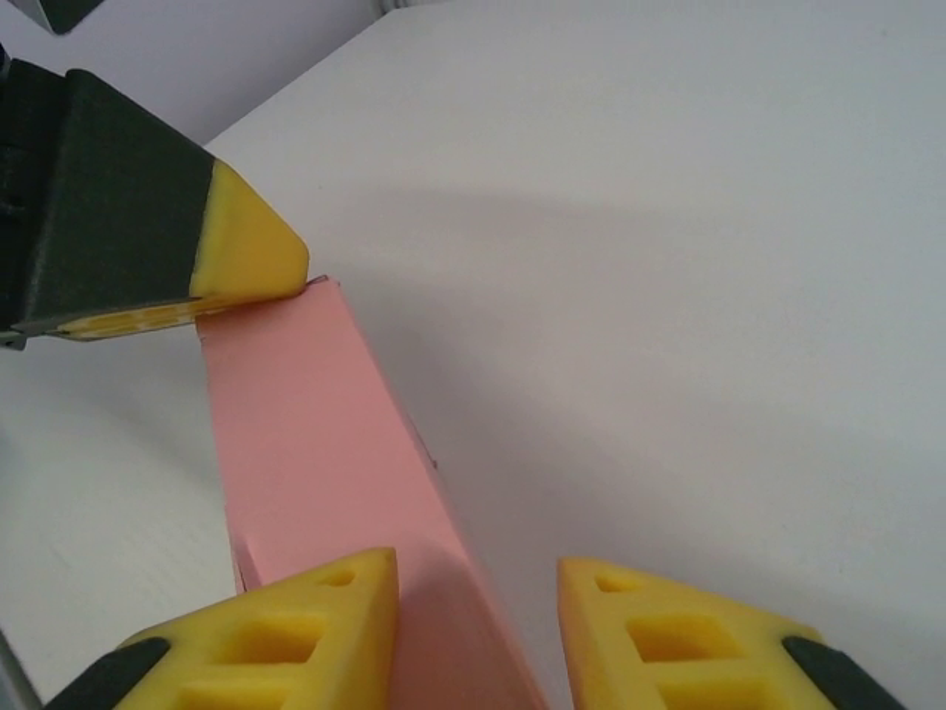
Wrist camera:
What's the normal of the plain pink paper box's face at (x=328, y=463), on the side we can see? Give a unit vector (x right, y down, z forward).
[-0.15, -0.64, -0.75]
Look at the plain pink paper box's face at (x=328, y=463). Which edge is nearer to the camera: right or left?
right
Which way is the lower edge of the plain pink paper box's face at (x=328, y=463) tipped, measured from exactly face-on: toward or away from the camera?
toward
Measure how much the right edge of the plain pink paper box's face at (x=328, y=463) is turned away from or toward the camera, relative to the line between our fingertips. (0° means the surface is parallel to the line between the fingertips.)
toward by 8 degrees
